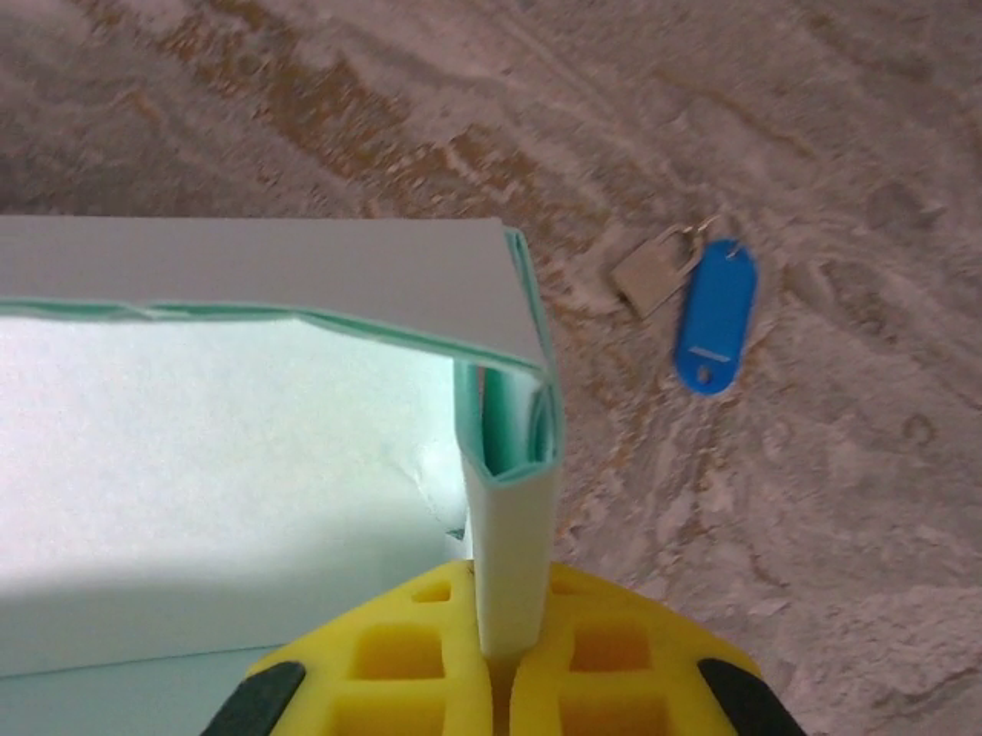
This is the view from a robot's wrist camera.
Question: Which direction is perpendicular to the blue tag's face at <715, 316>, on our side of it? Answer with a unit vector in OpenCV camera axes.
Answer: [0.25, -0.02, -0.97]

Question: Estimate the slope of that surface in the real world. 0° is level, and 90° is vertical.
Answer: 3°

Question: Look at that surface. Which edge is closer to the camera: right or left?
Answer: The left edge

